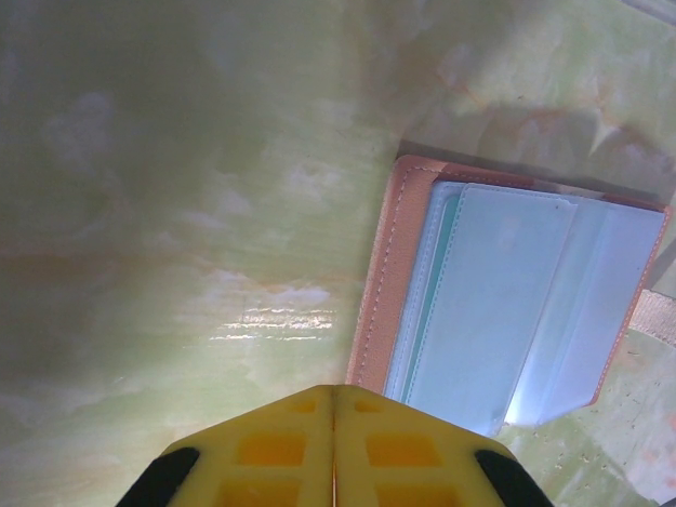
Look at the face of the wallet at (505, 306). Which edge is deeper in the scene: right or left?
The right edge
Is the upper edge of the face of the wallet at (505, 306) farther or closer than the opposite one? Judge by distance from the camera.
Closer
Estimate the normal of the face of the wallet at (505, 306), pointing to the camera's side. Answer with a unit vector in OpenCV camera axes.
[0.47, 0.33, -0.82]
